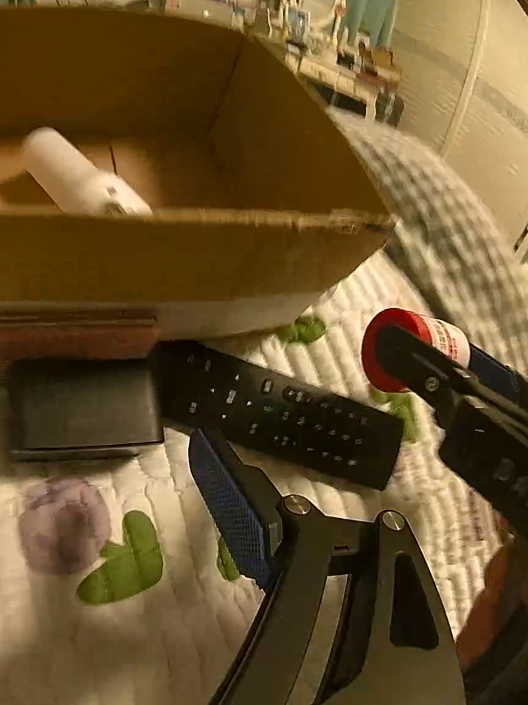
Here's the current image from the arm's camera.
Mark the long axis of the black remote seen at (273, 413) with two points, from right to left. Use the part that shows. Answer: (396, 461) and (147, 364)
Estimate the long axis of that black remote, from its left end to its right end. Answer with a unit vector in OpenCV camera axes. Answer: x=0.93, y=0.34, z=0.16
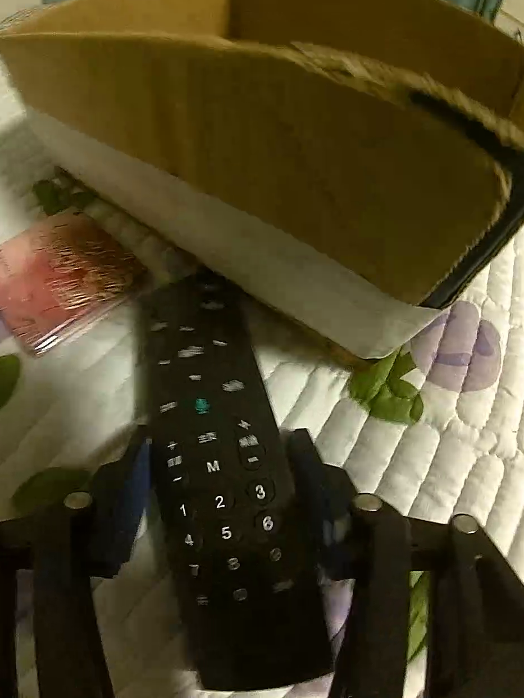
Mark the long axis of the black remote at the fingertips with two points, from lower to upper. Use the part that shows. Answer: (280, 687) and (174, 277)
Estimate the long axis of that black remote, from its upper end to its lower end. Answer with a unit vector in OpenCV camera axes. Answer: x=0.30, y=0.79, z=-0.53
